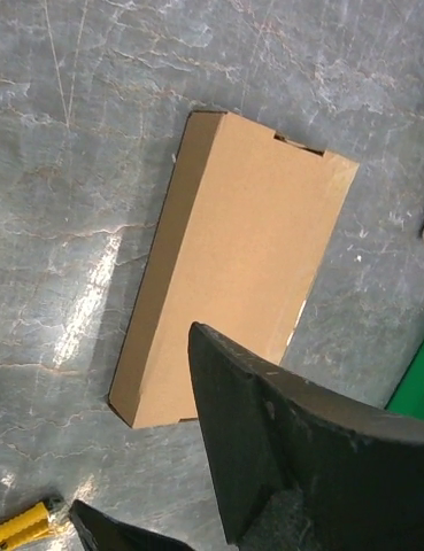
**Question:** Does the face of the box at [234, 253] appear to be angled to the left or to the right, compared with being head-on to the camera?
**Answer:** to the right

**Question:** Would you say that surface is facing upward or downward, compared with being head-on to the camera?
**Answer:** downward

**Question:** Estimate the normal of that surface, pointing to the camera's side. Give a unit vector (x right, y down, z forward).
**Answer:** [0.66, 0.32, -0.68]

